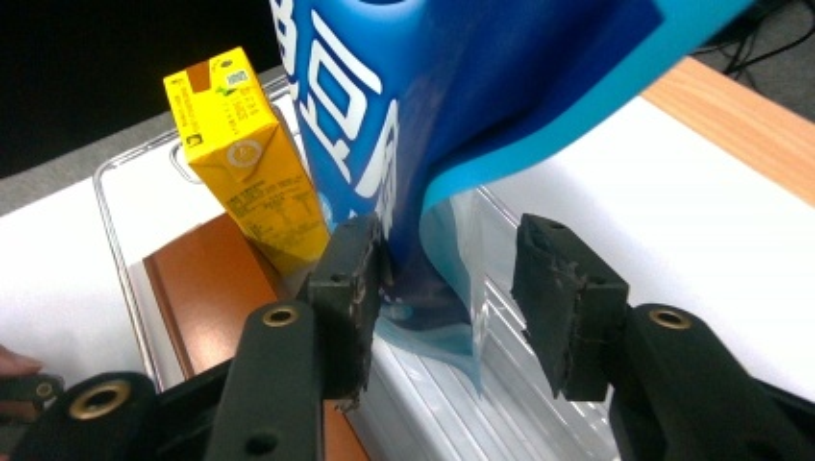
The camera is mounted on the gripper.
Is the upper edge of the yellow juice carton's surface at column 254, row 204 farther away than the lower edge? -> No
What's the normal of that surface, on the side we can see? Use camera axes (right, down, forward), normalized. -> [0.47, 0.72, -0.51]
